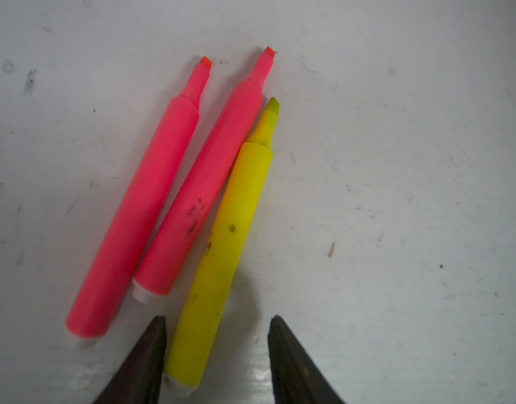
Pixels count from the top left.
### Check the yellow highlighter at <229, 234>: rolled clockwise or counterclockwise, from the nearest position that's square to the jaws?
Clockwise

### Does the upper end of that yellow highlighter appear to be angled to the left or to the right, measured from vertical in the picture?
To the right

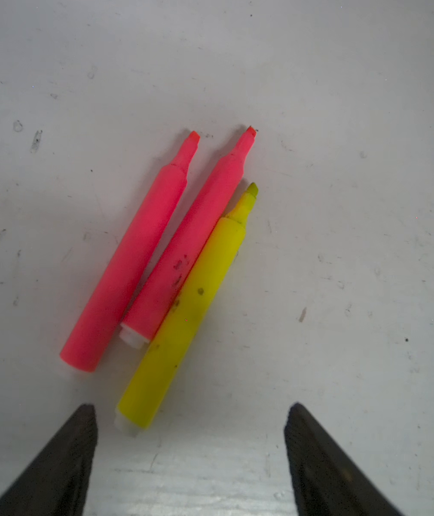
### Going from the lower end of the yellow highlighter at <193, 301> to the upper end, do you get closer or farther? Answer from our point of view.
Farther

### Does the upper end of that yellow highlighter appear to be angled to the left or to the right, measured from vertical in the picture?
To the right

